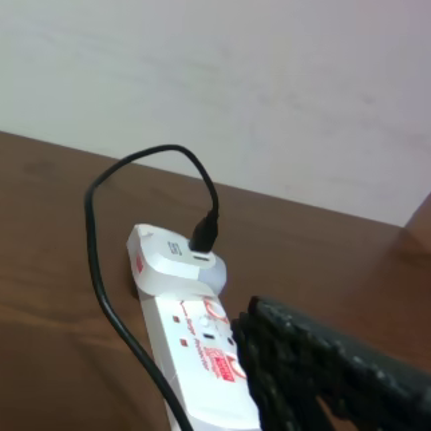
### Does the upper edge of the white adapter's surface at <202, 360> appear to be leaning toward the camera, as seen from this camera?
No.

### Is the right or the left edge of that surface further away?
Right.

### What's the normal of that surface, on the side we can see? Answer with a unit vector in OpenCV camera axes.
x=0.38, y=-0.83, z=-0.41

